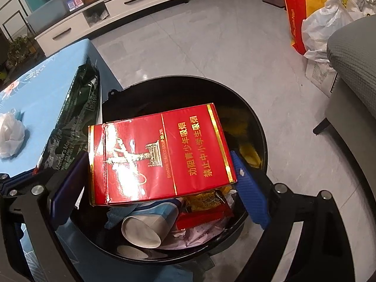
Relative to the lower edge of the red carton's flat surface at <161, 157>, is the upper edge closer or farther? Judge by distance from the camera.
Farther.
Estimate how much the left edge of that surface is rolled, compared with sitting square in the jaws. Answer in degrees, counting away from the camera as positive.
7
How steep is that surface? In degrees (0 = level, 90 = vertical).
14°.
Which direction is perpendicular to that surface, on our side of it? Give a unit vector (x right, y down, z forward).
[0.01, -0.36, -0.93]
